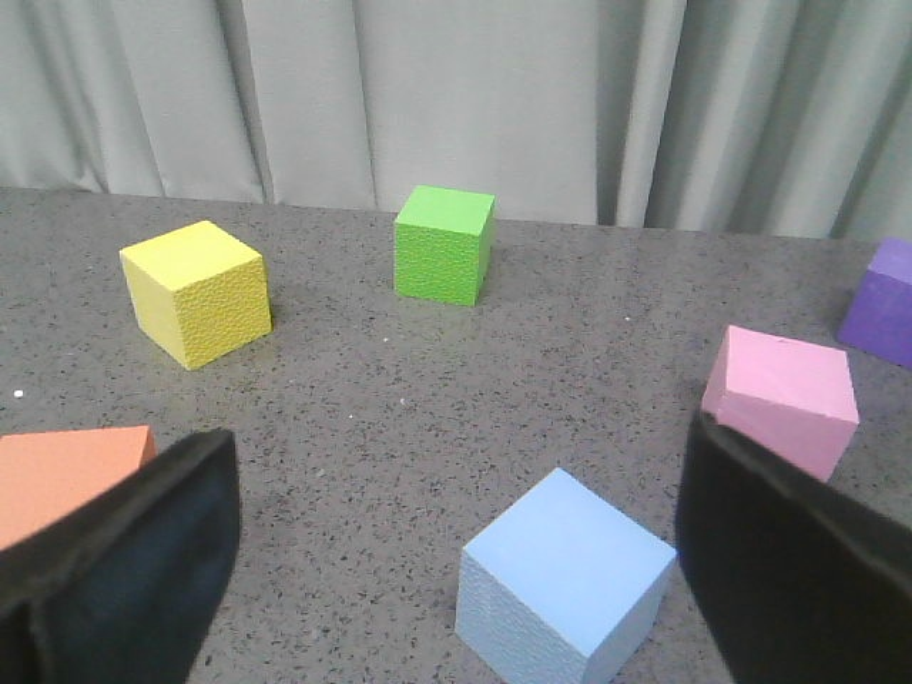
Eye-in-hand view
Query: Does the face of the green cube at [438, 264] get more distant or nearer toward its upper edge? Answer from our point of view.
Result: nearer
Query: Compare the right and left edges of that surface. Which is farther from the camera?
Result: left
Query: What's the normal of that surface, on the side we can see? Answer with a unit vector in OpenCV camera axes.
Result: x=-0.21, y=0.60, z=-0.77
